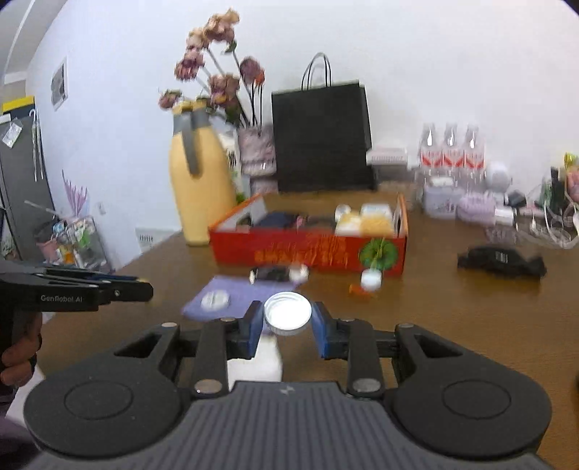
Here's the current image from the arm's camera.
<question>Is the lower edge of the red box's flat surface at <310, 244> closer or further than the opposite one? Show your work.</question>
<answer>Normal (right, down, forward): (-0.33, 0.44, -0.84)
Result: Further</answer>
